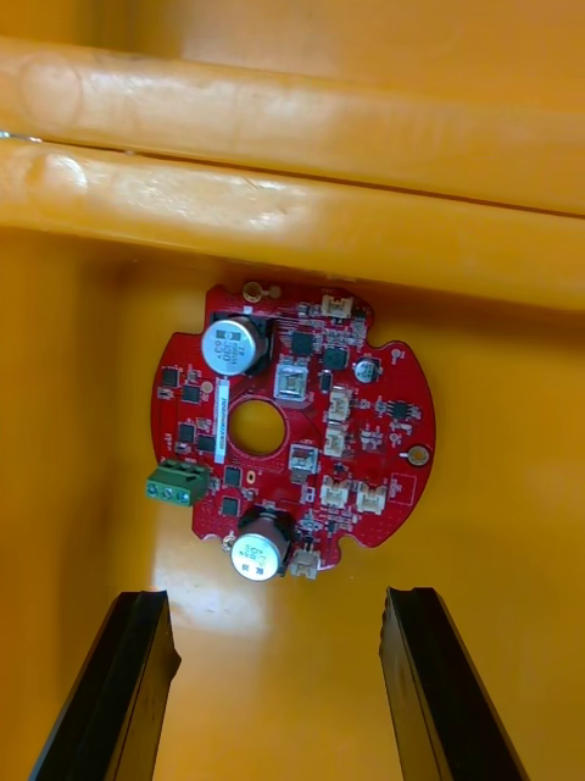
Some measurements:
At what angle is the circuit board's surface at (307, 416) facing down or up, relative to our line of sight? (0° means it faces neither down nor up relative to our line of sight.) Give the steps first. Normal (right, down, forward): x=-0.21, y=0.19, z=-0.96
Result: 14 degrees down.
